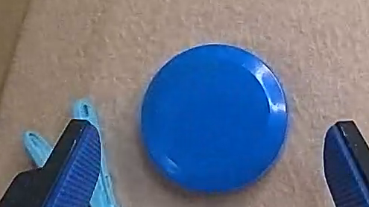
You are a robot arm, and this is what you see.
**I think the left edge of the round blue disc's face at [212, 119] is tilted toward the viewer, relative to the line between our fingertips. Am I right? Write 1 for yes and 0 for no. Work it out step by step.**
Normal (right, down, forward): x=-0.27, y=-0.10, z=-0.96
Line between the fingertips: x=1.00, y=0.01, z=-0.05
Result: 0

